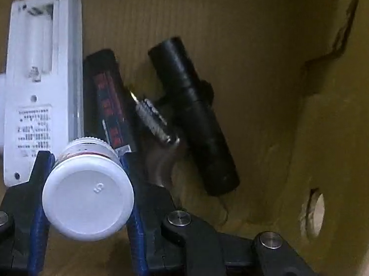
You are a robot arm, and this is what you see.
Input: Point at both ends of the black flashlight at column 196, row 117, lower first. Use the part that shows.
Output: column 224, row 195 and column 163, row 41
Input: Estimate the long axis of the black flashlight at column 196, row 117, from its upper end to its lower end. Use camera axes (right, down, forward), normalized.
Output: x=0.37, y=0.92, z=0.13
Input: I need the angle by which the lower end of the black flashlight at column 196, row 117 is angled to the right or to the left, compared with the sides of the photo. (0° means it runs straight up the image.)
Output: 22 deg right
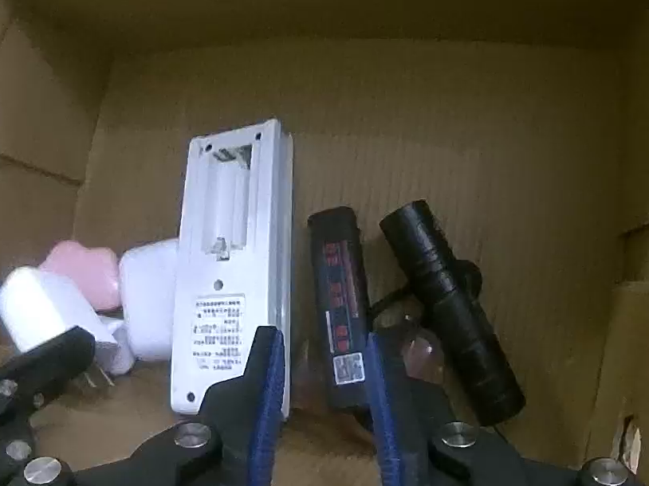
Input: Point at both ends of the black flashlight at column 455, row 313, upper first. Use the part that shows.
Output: column 399, row 208 and column 508, row 418
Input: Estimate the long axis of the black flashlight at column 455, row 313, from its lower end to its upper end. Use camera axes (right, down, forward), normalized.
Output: x=-0.44, y=-0.87, z=0.20
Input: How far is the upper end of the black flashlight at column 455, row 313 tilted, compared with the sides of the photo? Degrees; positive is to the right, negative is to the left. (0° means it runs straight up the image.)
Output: -27
